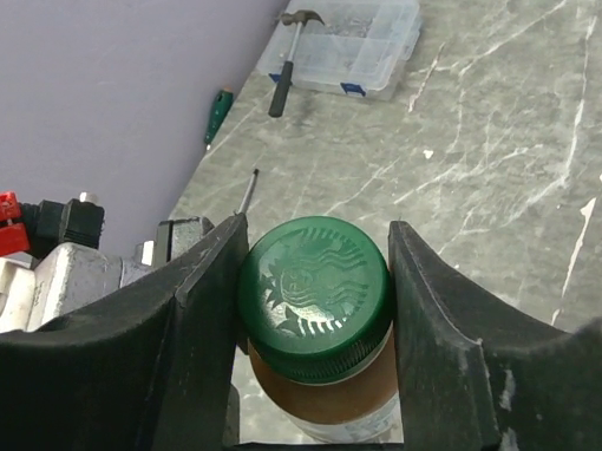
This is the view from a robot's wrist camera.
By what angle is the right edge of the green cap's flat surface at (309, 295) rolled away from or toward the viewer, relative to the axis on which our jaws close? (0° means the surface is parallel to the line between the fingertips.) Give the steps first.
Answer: Normal (right, down, forward): (-0.27, -0.50, -0.82)
Line between the fingertips: (1.00, 0.00, -0.08)
Result: Toward by 12 degrees
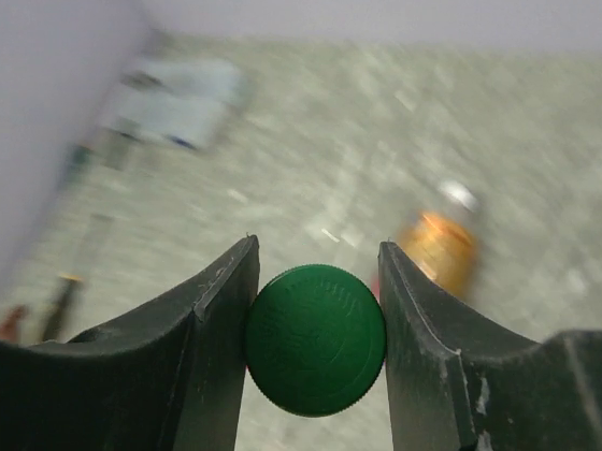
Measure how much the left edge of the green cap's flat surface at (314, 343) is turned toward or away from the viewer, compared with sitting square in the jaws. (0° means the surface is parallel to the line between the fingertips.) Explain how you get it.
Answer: Normal (right, down, forward): (-0.11, -0.22, -0.97)
Line between the fingertips: (1.00, 0.00, -0.08)
Result: Away by 2 degrees
